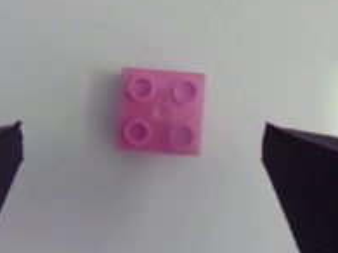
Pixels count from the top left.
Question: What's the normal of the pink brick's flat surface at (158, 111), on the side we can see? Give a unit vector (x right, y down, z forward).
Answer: x=0.07, y=0.08, z=-0.99

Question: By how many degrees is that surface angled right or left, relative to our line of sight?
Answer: 3 degrees right

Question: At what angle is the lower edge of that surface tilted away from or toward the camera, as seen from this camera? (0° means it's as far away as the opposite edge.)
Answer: 2 degrees away

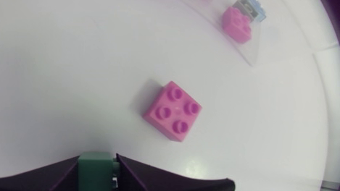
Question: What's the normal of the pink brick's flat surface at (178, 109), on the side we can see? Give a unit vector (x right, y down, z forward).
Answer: x=0.34, y=-0.19, z=-0.92

